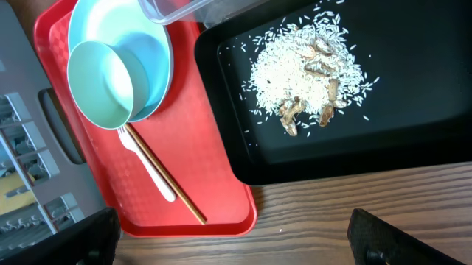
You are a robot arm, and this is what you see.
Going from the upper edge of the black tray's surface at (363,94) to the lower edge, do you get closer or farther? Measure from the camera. Farther
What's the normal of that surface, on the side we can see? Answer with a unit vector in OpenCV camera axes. [-0.35, 0.29, -0.89]
